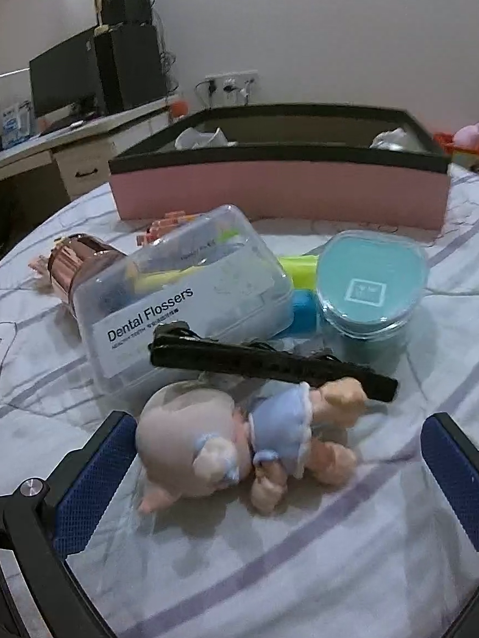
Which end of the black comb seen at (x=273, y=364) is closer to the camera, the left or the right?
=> Left.
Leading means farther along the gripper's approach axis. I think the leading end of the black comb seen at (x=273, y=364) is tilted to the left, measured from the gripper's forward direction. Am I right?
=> Nope.
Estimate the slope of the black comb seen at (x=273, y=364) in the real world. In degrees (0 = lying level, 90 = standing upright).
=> 23°.
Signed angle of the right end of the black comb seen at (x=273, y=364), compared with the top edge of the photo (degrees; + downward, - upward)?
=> 8
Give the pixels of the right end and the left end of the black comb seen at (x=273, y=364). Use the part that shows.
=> (x=400, y=379) and (x=148, y=345)
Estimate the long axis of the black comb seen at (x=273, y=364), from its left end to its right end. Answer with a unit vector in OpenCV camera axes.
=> [0.96, 0.17, 0.20]
